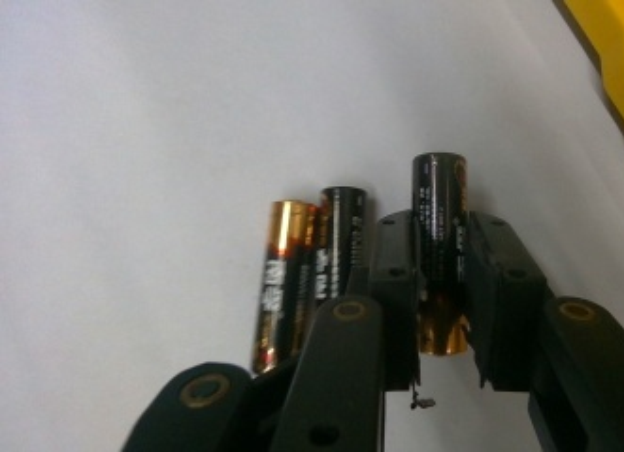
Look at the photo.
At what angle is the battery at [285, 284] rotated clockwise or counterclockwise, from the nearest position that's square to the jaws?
5° clockwise

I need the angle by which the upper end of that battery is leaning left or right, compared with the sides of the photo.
7° right

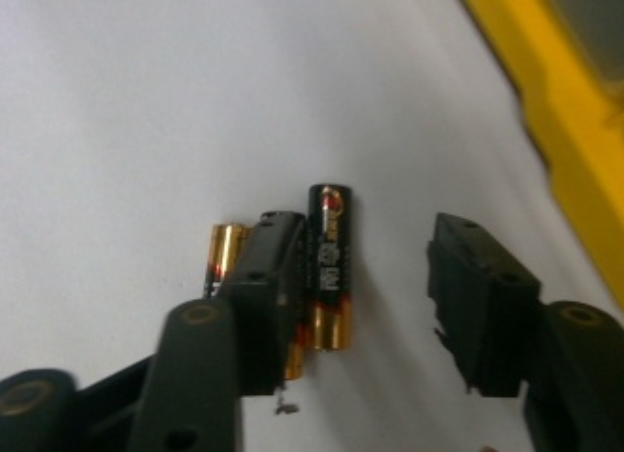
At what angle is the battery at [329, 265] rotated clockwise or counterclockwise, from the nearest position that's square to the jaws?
2° counterclockwise

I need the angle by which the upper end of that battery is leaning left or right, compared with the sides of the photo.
2° left

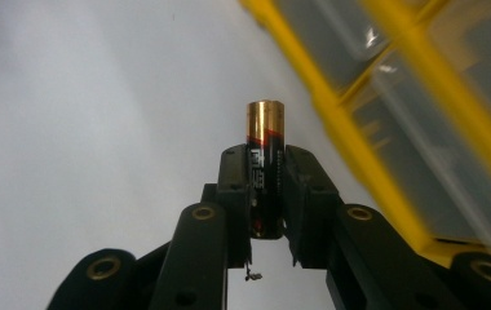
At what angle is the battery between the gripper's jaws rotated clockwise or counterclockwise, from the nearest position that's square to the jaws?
1° counterclockwise

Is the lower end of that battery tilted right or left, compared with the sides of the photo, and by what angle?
1° right

